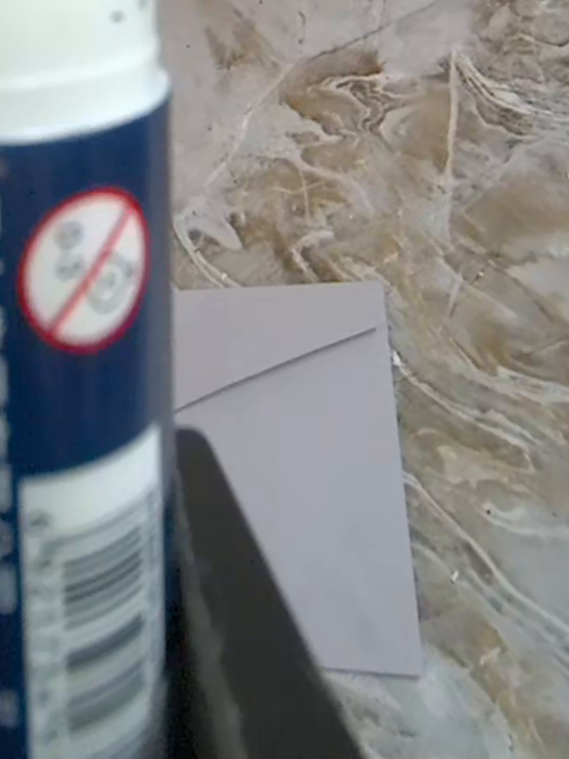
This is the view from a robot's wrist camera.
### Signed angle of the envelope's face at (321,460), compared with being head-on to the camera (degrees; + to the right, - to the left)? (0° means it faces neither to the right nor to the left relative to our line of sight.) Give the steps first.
Normal (right, down, forward): [-0.13, -0.38, -0.92]
Result: -6

